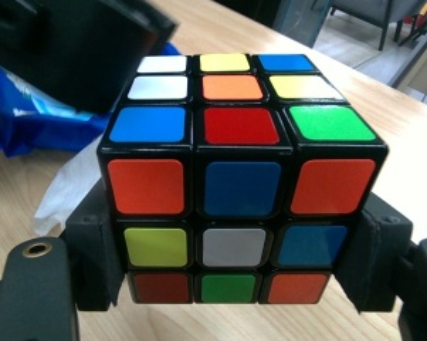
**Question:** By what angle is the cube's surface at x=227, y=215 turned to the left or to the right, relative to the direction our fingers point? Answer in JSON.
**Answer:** {"direction": "none", "degrees": 0}

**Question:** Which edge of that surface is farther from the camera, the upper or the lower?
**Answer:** lower

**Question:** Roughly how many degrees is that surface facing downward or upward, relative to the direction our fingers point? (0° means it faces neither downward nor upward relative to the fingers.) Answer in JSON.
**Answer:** {"direction": "down", "degrees": 17}

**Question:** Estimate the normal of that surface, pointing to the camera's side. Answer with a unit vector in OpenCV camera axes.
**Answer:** [0.05, 0.58, -0.82]

